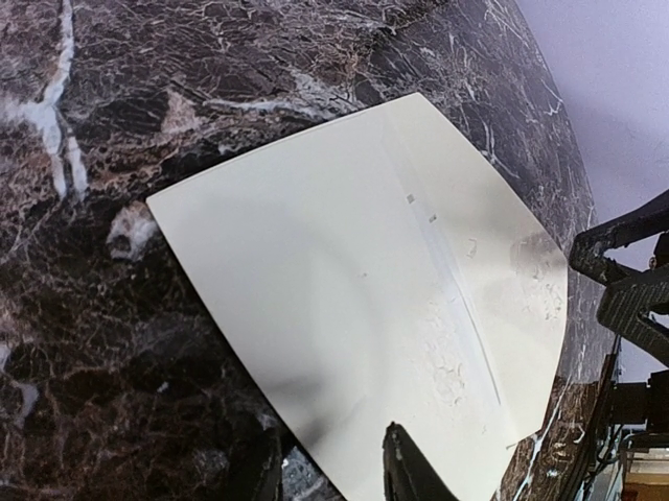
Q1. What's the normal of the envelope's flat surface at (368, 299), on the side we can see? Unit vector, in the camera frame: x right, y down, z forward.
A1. [0.60, -0.15, -0.79]

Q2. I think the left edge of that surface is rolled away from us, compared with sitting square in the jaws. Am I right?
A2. nope

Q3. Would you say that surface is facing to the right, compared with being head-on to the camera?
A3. yep

